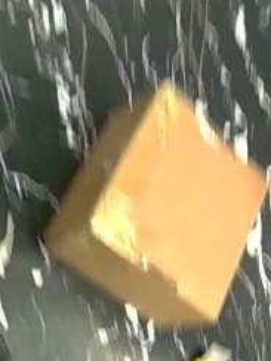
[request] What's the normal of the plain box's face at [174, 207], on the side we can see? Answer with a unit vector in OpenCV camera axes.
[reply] [0.54, -0.25, -0.81]
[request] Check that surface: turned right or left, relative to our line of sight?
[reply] Right
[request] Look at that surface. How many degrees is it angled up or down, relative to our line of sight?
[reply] Up by 15°
